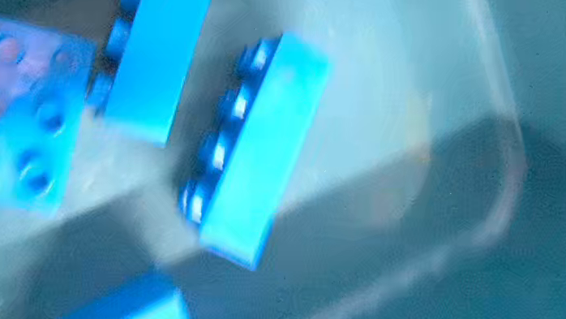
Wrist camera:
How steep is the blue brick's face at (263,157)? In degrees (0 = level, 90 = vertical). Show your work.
Normal (right, down, forward): (0.39, 0.12, -0.91)
Up: (0.38, 0.12, -0.92)
Result: 0°
